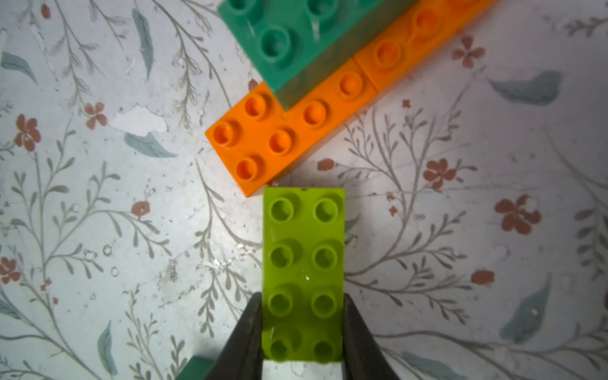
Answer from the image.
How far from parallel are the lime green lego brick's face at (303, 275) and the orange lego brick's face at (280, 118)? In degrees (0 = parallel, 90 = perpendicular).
9 deg

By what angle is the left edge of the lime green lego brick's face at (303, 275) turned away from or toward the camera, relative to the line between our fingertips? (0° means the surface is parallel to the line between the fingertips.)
0 deg

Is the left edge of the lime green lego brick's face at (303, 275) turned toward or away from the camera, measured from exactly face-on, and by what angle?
0 deg

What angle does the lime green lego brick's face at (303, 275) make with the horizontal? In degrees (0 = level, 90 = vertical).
8 deg

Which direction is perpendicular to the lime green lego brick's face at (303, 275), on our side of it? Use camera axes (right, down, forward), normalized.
(0.01, -0.01, -1.00)

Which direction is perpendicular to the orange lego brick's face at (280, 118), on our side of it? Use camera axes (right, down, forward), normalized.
(-0.14, 0.04, -0.99)

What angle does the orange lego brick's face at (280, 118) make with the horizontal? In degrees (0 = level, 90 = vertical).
2 deg

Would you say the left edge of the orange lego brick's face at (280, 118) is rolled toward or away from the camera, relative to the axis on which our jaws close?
away

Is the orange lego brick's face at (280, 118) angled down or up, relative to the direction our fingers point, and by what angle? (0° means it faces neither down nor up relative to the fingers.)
25 deg up

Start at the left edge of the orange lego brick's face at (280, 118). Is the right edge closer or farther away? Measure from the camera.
closer

